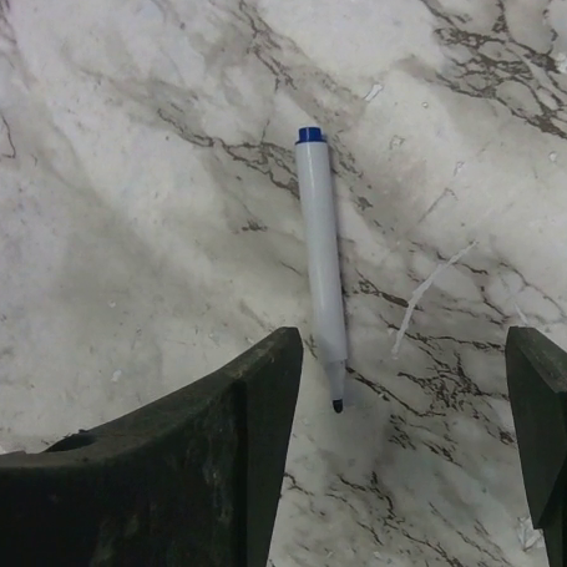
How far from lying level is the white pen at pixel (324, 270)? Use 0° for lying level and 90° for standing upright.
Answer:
3 degrees
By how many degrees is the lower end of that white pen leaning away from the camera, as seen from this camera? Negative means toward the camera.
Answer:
3
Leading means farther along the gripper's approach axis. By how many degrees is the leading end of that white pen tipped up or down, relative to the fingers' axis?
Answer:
Up by 44 degrees
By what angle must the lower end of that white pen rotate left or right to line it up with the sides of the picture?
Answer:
Turn it left by 6 degrees
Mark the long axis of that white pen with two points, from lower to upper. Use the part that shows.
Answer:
(340, 411) and (308, 127)
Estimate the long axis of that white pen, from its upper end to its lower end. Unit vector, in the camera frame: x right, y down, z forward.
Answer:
(0.12, 0.99, 0.07)
